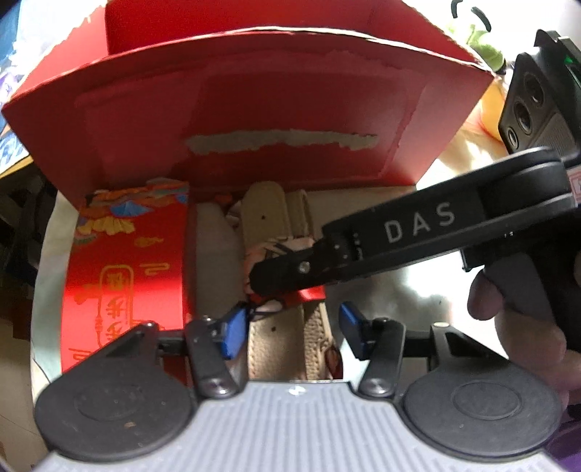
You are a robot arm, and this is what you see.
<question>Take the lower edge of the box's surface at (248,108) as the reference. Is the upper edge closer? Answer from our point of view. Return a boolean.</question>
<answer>True</answer>
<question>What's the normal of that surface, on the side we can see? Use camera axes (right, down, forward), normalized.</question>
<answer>[0.18, 0.89, -0.41]</answer>
